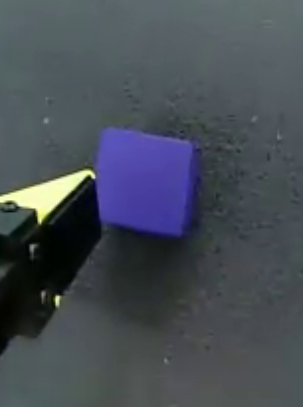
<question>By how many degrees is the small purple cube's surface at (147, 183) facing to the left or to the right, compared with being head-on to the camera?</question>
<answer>9° left.</answer>
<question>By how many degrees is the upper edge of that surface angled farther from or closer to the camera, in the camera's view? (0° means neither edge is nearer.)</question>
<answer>7° farther.</answer>
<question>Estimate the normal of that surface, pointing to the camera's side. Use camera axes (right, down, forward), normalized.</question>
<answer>(-0.15, -0.08, -0.99)</answer>
